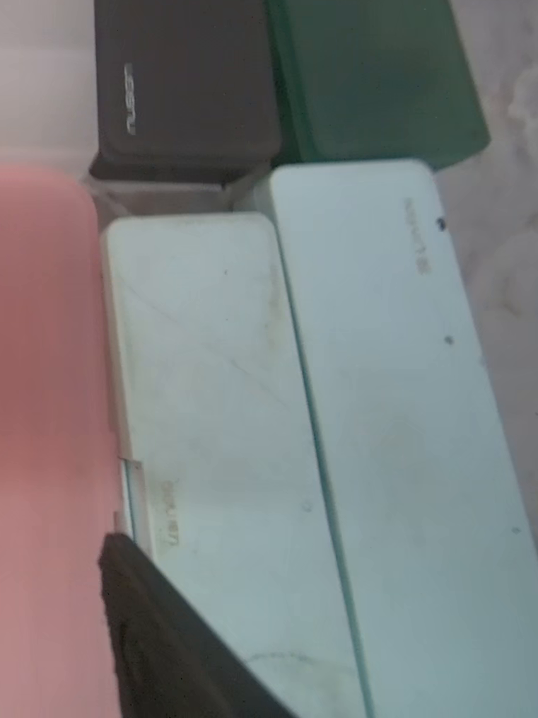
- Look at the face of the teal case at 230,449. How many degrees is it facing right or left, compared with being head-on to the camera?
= 29 deg right
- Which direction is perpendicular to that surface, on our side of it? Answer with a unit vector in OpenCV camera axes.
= (0.54, -0.13, -0.83)
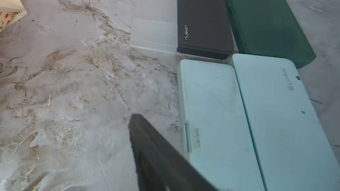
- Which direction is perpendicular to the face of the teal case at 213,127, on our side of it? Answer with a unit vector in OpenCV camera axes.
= (0.20, -0.36, -0.91)
